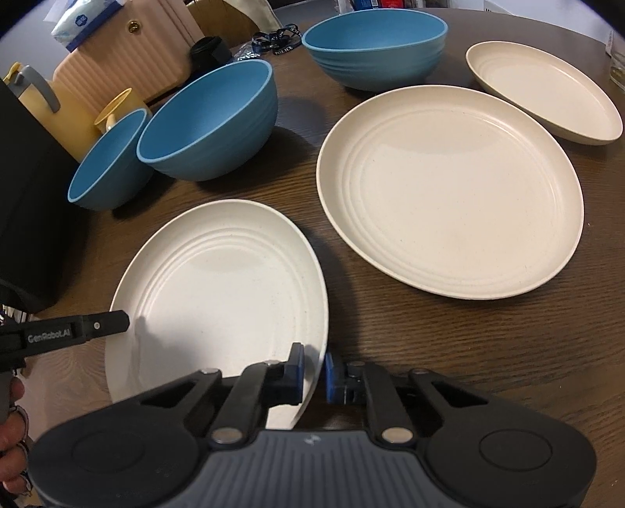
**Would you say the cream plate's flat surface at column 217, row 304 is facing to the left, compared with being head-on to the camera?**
Yes.

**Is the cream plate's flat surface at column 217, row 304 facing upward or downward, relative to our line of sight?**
Upward.

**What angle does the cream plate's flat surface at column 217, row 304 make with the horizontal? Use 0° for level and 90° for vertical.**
1 degree.

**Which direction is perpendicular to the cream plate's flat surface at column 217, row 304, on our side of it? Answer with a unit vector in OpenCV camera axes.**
x=-0.29, y=-0.43, z=-0.86

